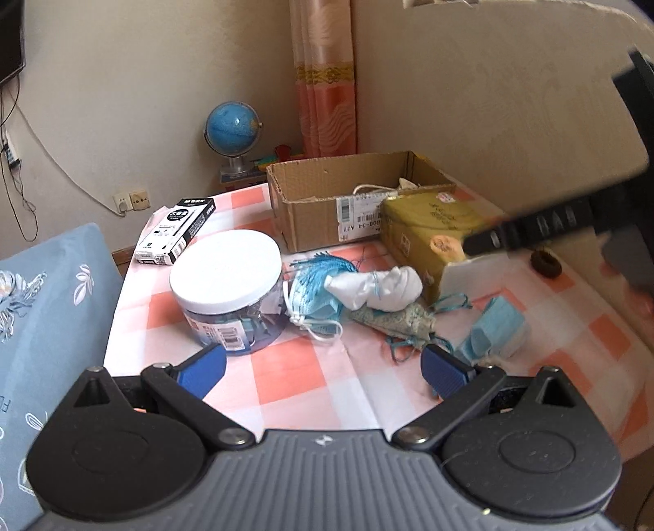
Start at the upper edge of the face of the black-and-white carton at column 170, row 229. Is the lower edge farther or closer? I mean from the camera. closer
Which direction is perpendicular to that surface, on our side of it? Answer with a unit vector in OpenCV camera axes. [-0.01, -0.77, -0.64]
